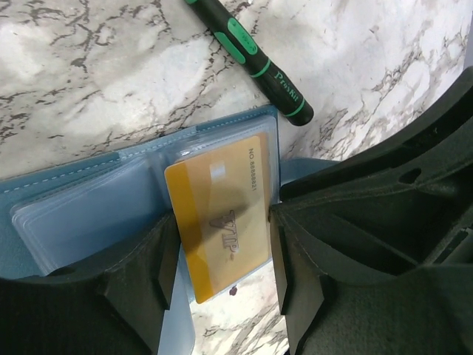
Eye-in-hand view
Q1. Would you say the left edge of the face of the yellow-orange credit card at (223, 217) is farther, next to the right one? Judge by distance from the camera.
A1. no

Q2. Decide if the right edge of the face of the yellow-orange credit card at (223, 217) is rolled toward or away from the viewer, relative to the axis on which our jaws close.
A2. away

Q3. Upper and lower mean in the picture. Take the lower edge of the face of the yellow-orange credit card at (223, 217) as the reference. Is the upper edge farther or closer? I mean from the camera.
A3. closer

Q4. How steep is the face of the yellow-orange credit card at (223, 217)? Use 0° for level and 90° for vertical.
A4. 4 degrees

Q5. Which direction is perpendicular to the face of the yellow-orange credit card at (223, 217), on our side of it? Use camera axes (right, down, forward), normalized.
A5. x=0.58, y=0.29, z=-0.76

